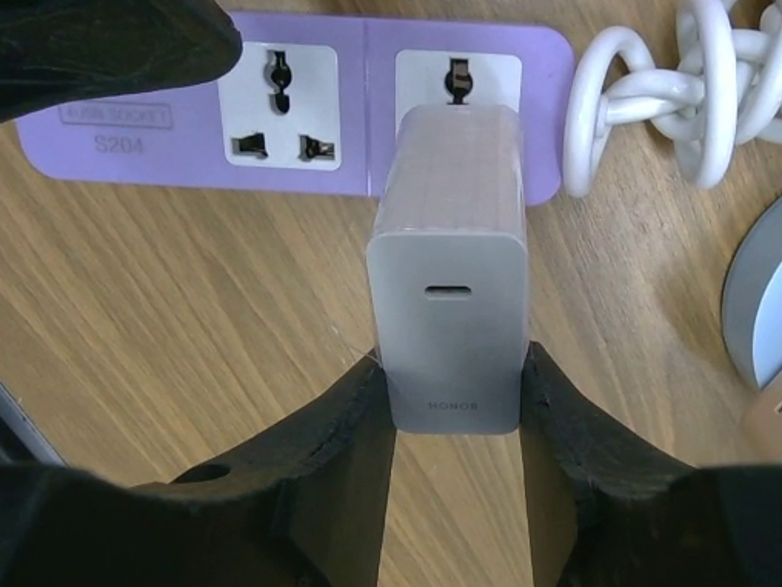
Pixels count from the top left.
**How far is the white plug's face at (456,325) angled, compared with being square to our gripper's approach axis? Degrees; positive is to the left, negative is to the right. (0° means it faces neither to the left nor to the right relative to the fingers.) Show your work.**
Normal (right, down, forward): x=-0.15, y=0.61, z=-0.78
Fingers: x=0.09, y=-0.78, z=0.62
Result: 2

